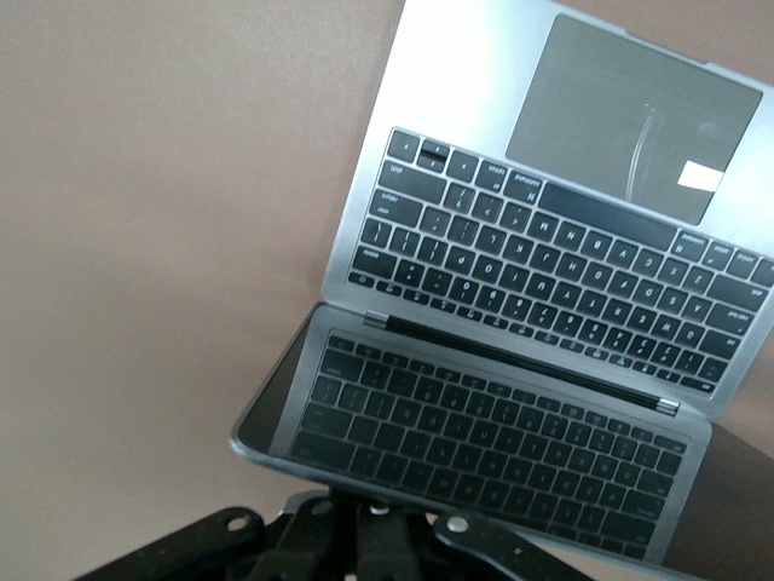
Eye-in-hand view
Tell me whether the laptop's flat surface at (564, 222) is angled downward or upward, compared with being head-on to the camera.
downward
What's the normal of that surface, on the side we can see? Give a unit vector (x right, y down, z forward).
(0.01, 0.26, -0.96)
